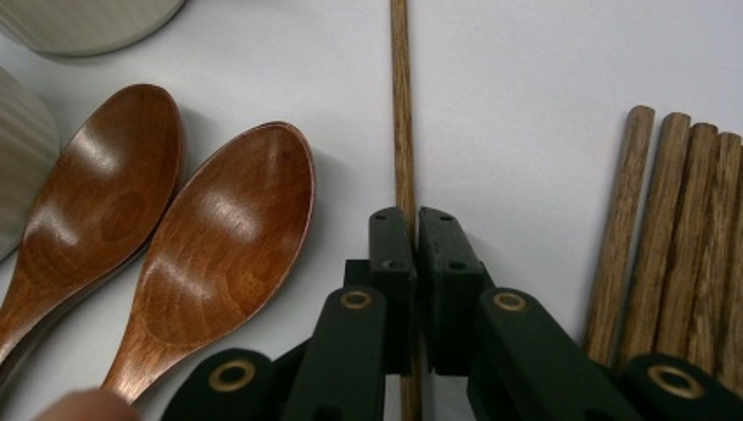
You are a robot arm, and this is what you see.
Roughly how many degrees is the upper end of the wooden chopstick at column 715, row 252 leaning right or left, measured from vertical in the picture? 7° right.
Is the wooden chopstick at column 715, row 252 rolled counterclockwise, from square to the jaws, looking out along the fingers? No.
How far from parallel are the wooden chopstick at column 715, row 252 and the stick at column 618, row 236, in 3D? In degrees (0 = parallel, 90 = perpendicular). 2°.
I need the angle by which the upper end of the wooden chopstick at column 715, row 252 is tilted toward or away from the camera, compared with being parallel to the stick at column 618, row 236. 1° away from the camera.
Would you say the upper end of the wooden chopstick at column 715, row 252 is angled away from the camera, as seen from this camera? Yes.
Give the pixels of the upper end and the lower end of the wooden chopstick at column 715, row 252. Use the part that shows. column 730, row 134 and column 701, row 371
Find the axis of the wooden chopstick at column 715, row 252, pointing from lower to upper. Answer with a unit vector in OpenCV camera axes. (0.42, -0.84, 0.35)
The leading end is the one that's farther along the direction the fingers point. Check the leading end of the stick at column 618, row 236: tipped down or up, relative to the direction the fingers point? Up.
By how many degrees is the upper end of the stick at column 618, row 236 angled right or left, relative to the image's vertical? 11° right.
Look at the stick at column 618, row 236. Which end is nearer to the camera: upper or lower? The lower end.
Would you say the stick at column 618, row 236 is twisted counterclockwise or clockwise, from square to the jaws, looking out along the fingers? Clockwise.
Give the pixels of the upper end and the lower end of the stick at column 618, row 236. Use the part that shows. column 641, row 107 and column 594, row 361
